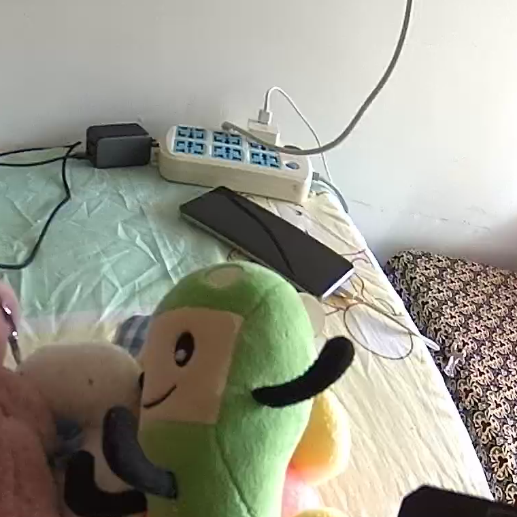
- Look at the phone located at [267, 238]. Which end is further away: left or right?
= Left.
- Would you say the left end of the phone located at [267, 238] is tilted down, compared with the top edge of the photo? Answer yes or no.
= No.
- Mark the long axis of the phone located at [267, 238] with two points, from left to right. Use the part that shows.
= [187, 192] and [344, 289]
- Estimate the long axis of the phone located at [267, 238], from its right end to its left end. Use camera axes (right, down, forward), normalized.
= [-0.80, -0.50, 0.33]
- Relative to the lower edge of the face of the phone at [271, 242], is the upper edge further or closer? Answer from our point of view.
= Further.
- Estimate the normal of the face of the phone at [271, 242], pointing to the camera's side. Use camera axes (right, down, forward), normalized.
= [0.23, -0.76, -0.61]
